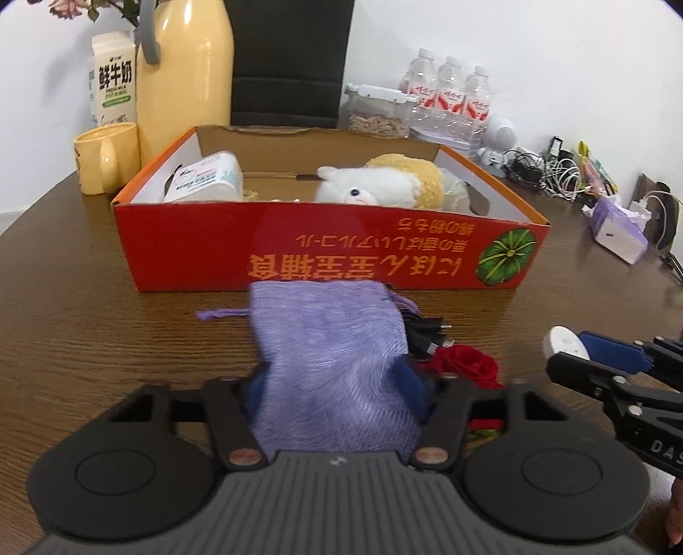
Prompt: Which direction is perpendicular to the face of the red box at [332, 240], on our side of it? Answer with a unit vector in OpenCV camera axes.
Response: [0.17, 0.66, -0.73]

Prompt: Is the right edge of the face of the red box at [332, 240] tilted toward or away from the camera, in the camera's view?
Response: away

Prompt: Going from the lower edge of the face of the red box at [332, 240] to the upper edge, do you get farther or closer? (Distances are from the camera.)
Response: closer

